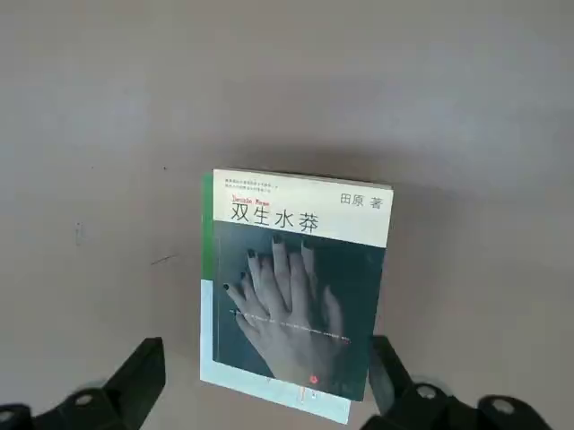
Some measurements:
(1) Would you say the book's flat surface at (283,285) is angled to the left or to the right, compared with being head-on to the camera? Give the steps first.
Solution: Normal (right, down, forward): x=-0.33, y=0.22, z=-0.92
Result: to the left
